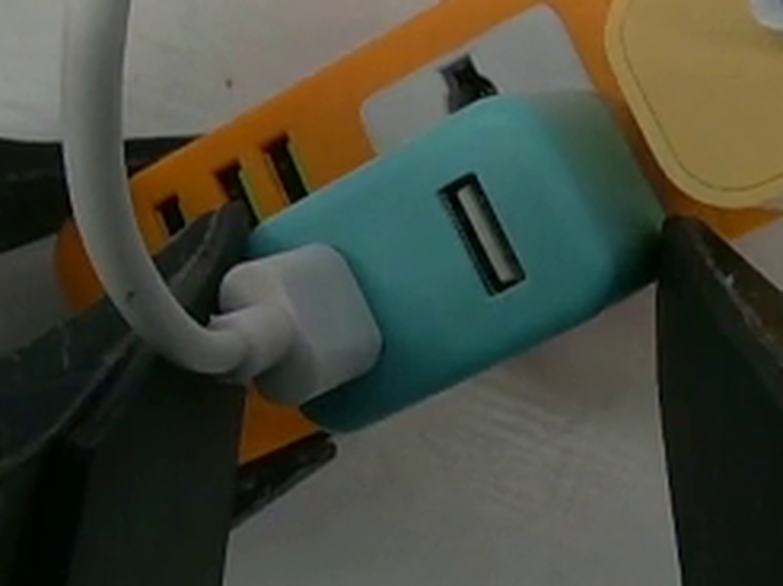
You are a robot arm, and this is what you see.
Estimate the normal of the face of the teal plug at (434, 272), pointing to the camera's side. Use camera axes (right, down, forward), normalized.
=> (-0.23, 0.17, -0.96)
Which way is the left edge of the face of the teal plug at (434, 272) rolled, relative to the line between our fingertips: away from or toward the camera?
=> Away.
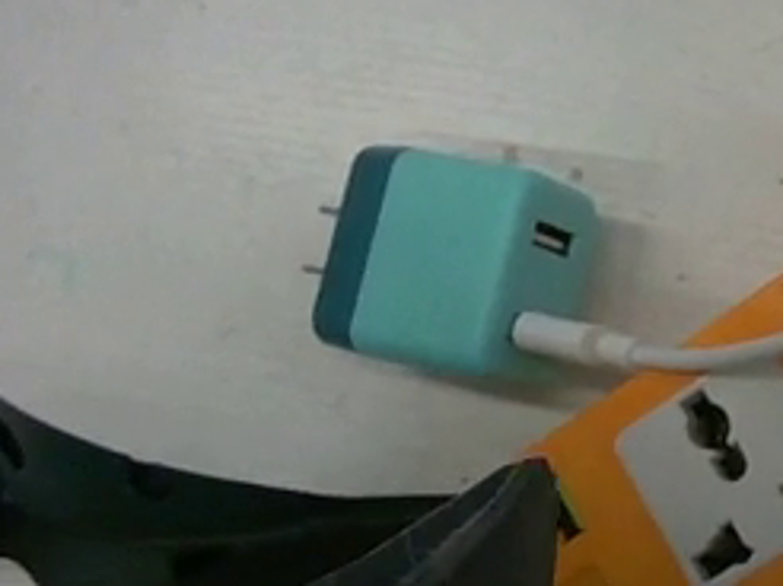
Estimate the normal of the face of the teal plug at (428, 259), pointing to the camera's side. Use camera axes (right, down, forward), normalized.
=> (-0.52, -0.18, -0.83)
